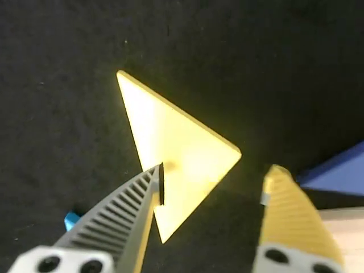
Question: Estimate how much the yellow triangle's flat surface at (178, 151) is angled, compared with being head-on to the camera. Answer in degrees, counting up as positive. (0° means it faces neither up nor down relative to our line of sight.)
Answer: -29

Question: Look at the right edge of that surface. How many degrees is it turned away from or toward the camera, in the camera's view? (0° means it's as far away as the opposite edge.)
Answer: Toward by 1°

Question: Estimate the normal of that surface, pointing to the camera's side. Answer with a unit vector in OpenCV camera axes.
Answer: [-0.01, 0.43, -0.90]

